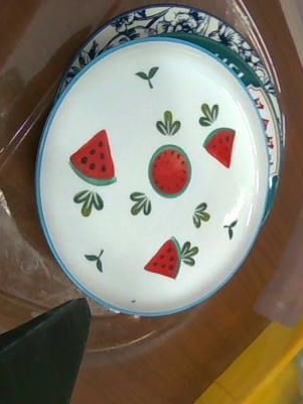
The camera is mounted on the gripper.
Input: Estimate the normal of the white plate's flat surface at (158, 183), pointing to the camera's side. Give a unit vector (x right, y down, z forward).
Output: [0.52, 0.13, -0.84]
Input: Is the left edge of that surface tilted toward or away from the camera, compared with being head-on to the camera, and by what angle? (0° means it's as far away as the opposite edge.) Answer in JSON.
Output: {"direction": "toward", "degrees": 33}
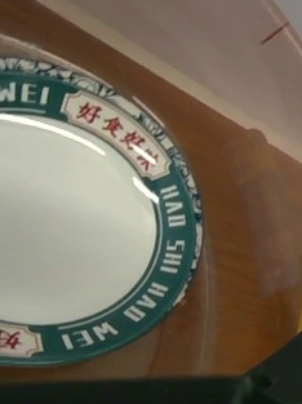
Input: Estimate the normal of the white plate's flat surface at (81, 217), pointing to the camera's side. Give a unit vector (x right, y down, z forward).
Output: [0.55, -0.37, -0.75]
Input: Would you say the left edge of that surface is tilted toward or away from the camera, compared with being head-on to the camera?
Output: toward
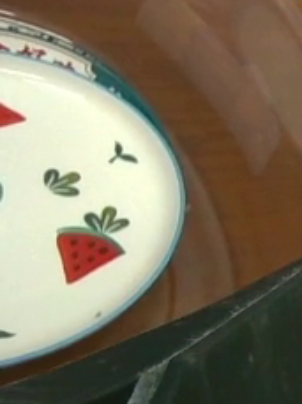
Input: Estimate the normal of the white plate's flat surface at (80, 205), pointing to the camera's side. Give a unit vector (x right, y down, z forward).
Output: [0.12, -0.53, -0.84]
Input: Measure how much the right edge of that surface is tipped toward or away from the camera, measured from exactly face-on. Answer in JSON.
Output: {"direction": "away", "degrees": 4}
